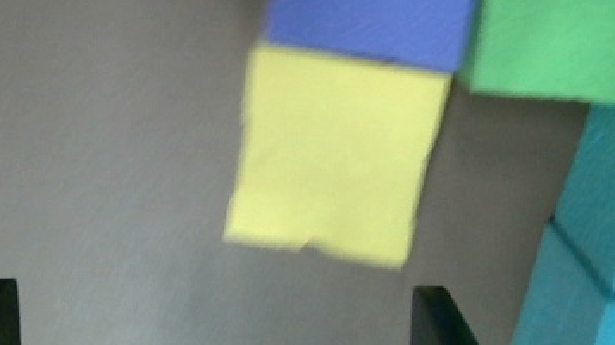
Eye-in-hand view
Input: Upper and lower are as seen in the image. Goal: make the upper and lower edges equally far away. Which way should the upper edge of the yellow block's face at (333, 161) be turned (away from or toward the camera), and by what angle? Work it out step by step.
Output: Normal (right, down, forward): (-0.06, 0.34, -0.94)
Result: Turn it 19° away from the camera
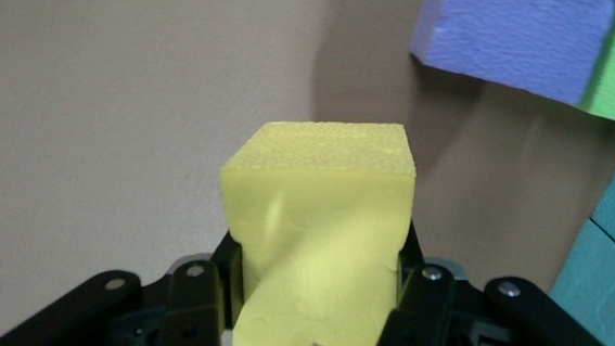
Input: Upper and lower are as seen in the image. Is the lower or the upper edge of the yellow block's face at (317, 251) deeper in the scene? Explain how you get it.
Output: Normal (right, down, forward): (-0.12, 0.33, -0.93)
Result: The lower edge
